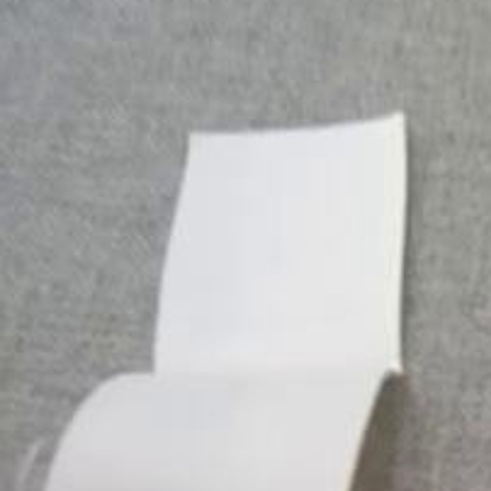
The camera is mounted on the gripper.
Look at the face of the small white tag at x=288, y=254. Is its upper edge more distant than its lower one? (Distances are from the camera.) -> Yes.
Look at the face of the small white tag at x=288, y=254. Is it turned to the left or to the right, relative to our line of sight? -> Left.
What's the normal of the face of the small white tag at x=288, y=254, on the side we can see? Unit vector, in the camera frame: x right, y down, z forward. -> [-0.34, -0.55, -0.76]
